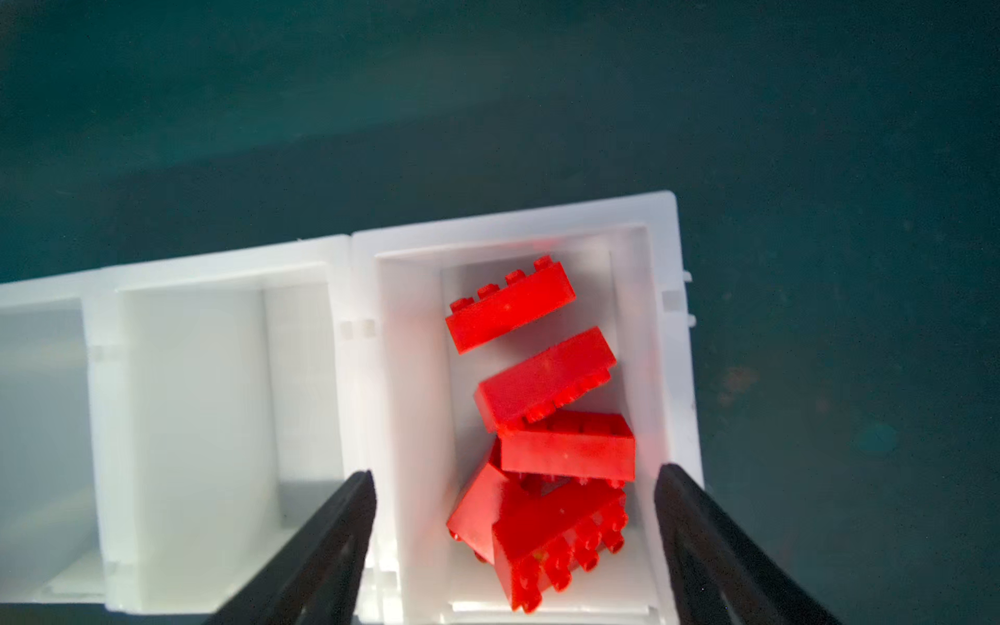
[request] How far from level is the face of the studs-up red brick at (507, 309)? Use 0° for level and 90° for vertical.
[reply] 6 deg
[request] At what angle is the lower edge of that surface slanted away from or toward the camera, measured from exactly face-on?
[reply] Away by 5 deg
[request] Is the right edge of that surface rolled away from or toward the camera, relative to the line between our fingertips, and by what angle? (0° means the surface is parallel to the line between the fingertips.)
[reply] Toward by 4 deg
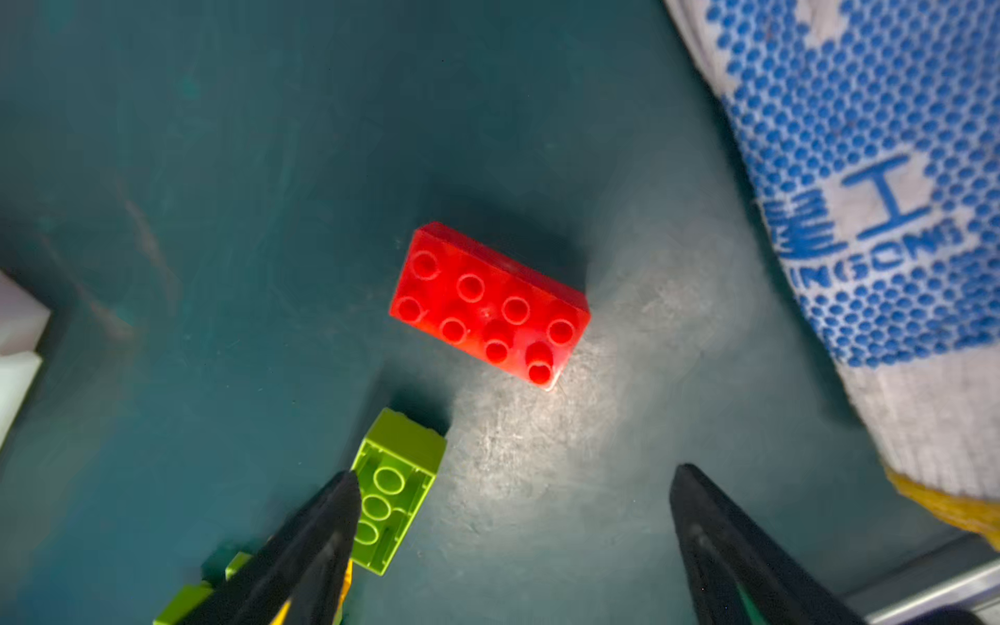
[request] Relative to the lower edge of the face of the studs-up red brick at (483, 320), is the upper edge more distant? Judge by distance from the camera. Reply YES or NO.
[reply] NO
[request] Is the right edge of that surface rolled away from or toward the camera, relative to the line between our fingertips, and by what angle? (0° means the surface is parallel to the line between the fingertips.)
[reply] Toward by 7 deg
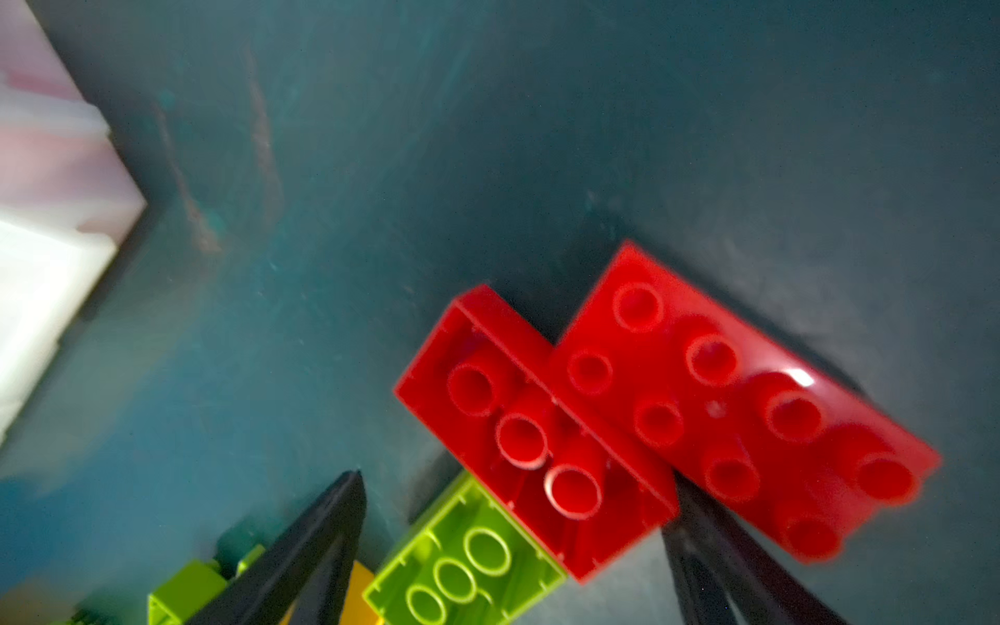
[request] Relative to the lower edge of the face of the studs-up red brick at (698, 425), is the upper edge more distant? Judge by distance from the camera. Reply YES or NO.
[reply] NO
